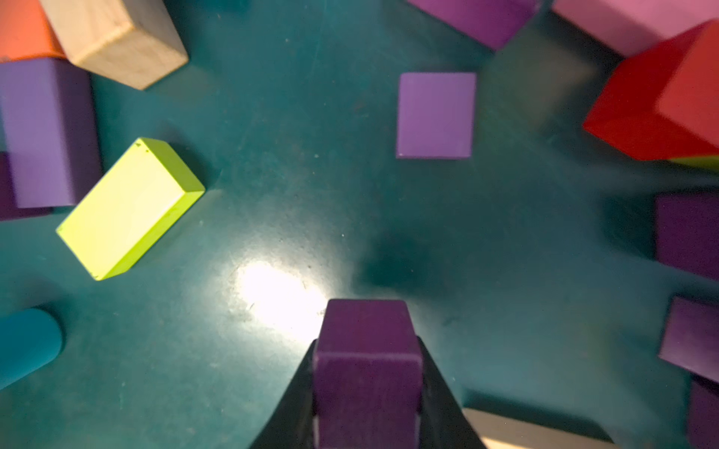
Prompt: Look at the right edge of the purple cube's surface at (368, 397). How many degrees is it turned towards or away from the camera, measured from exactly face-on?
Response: Away by 3 degrees.

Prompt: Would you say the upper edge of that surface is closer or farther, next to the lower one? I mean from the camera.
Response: Closer.

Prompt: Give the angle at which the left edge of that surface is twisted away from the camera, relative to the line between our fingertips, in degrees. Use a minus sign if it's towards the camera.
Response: -1

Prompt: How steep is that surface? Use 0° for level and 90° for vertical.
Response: 4 degrees.

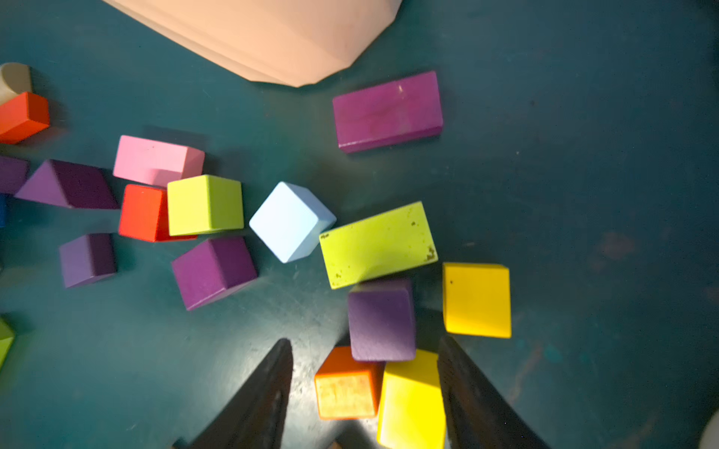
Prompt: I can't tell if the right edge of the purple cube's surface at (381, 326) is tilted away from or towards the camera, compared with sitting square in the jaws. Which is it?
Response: Towards.

